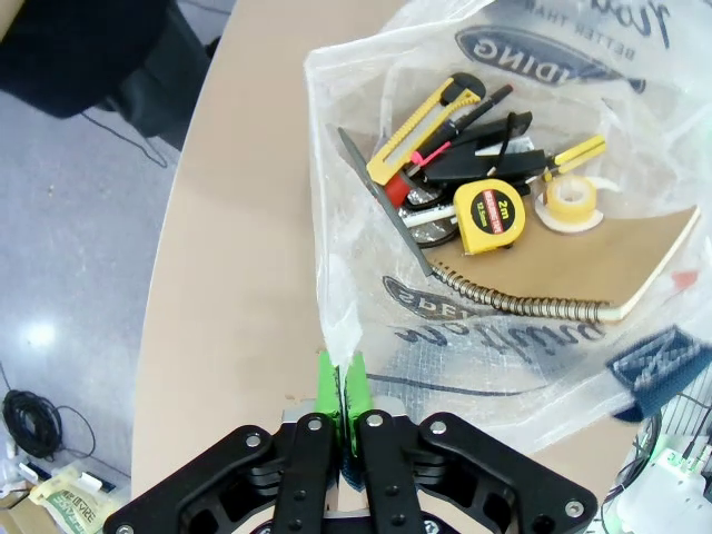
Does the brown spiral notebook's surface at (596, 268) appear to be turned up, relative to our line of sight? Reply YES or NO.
YES
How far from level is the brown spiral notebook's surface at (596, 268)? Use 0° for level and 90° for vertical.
84 deg.
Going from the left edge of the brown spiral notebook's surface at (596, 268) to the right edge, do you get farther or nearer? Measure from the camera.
Nearer.
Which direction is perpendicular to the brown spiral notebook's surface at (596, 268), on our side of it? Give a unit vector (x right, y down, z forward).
[-0.47, -0.87, -0.15]
